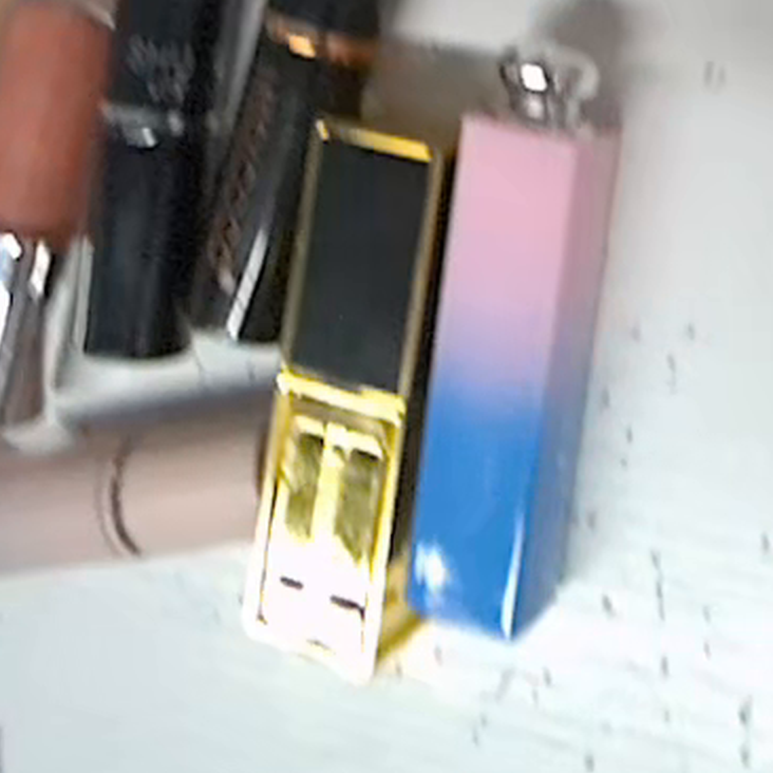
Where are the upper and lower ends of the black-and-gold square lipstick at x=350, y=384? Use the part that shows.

x=386, y=126 and x=310, y=673

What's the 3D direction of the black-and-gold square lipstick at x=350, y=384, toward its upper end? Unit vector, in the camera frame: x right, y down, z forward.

x=0.13, y=-0.93, z=-0.34

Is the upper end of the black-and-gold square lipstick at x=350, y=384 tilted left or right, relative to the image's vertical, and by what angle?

8 deg right.

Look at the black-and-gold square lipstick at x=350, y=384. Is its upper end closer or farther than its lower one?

Closer.

